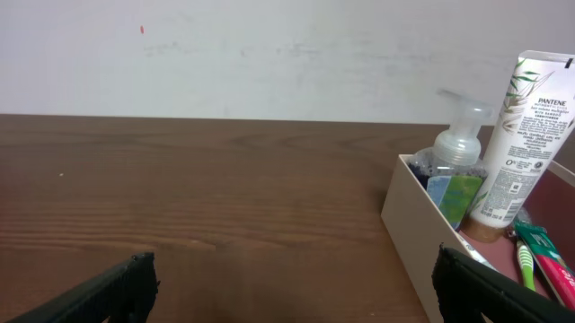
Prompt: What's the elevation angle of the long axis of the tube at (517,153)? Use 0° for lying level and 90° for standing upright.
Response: 83 degrees.

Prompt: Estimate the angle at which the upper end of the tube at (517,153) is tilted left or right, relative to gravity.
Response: Left by 6 degrees.

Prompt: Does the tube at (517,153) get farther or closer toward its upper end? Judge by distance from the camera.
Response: Closer.

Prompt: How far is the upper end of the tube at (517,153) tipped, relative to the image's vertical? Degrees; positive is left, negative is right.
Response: -22

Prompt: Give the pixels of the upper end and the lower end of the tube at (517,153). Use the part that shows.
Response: (558,52) and (483,241)

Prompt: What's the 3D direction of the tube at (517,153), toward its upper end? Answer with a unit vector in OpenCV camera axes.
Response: x=0.03, y=-0.91, z=-0.42

